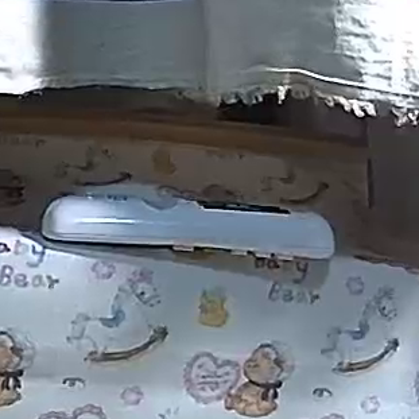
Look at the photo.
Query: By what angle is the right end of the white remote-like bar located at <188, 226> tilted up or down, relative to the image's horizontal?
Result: 5 degrees down
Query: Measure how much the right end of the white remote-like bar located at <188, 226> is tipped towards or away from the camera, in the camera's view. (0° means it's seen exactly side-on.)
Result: 7 degrees away
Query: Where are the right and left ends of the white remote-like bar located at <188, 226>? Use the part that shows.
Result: <336, 240> and <38, 216>
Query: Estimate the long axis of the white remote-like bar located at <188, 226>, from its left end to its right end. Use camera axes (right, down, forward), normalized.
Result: [0.99, 0.06, 0.13]
